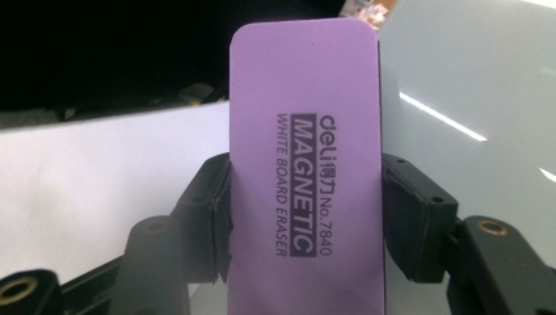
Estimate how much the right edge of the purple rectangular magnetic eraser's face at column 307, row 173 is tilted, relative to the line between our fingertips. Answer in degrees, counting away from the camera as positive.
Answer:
-7
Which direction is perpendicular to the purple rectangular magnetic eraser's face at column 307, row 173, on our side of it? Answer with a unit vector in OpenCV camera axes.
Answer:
x=-0.11, y=-0.02, z=-0.99
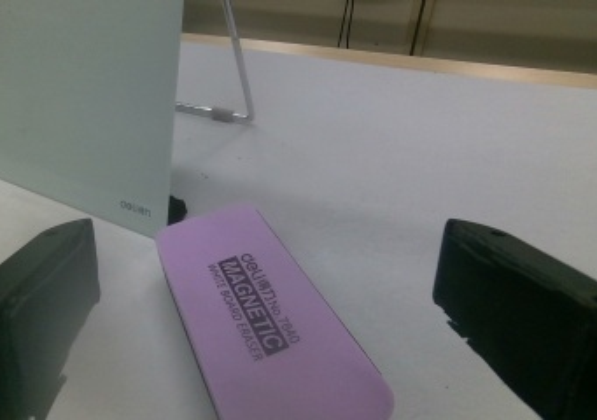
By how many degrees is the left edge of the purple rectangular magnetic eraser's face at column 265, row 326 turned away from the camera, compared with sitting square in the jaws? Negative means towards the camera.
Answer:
5
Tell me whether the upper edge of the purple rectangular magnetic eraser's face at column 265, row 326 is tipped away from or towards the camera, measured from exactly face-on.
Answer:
away
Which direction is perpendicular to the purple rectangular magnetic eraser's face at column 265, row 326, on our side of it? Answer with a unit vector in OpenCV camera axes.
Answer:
x=0.04, y=-0.75, z=-0.66
